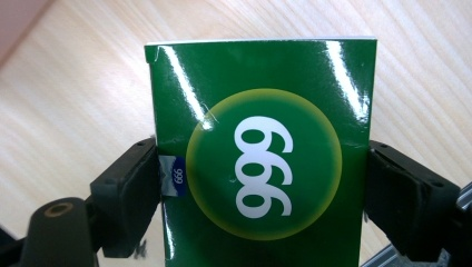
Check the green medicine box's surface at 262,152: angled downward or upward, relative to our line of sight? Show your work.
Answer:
Normal (right, down, forward): x=-0.03, y=0.20, z=-0.98
Result: down
